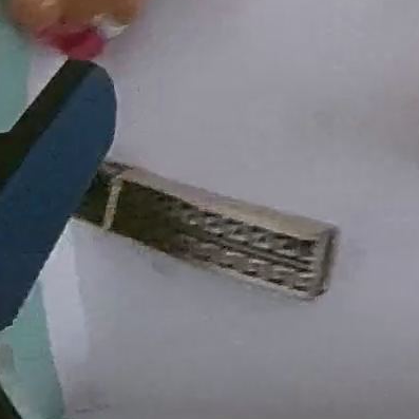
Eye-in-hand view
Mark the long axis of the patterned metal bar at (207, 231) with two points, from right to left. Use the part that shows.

(332, 267) and (86, 185)

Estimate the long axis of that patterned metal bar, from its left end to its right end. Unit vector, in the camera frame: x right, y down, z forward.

(0.88, 0.27, -0.39)

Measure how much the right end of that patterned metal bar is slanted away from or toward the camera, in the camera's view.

23 degrees toward

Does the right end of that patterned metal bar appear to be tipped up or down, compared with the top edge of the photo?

down

